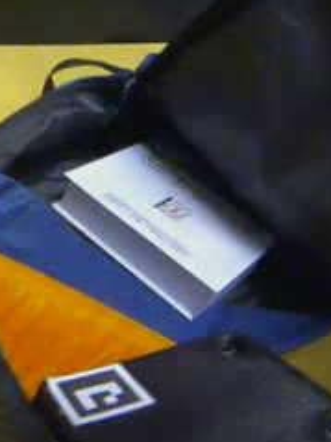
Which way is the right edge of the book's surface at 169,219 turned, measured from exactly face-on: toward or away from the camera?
Away from the camera.
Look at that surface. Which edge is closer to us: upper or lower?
The lower edge.
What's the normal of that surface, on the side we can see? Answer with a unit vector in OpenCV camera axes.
x=0.39, y=-0.69, z=-0.61
